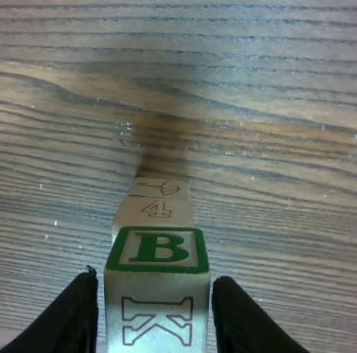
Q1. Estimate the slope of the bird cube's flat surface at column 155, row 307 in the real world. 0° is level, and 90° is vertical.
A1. 7 deg.

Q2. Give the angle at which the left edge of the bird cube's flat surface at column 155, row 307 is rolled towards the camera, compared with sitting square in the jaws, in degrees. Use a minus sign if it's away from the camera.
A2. 0

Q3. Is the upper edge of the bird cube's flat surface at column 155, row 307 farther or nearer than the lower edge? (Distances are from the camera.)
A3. Nearer.

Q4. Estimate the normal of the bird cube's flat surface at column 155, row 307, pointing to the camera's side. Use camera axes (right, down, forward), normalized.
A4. x=0.04, y=0.14, z=-0.99

